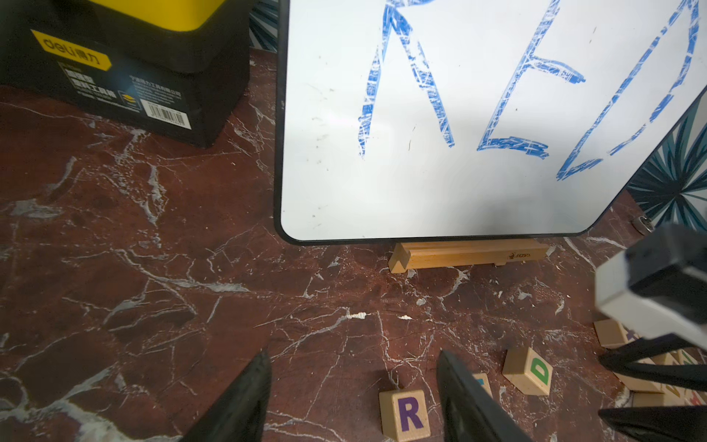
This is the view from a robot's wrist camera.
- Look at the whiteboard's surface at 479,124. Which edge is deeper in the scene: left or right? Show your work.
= Normal (right, down, forward): (0.28, 0.58, -0.77)
Result: The right edge.
